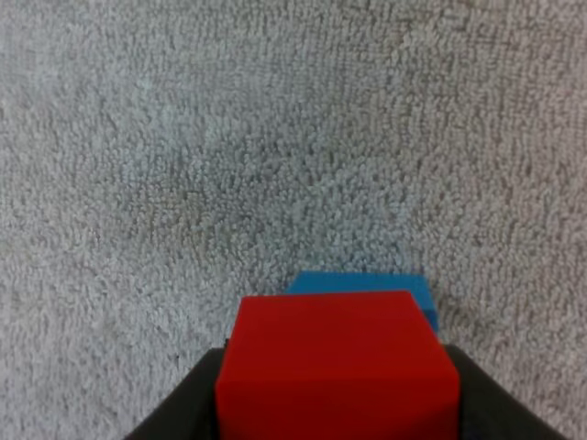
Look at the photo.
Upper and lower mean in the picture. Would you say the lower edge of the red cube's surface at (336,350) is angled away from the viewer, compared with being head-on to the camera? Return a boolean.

false

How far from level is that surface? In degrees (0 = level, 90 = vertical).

80 degrees

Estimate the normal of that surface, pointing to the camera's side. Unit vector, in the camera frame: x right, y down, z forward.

x=-0.05, y=-0.97, z=-0.24

